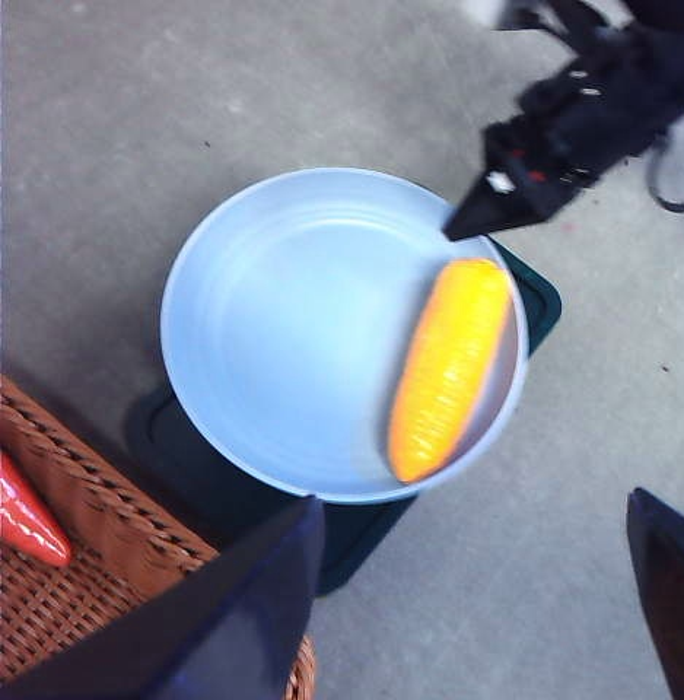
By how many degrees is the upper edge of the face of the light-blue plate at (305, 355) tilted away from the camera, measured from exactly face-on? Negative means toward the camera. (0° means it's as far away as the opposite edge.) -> 20
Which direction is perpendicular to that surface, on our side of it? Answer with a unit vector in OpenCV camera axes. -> (0.03, -0.35, -0.94)
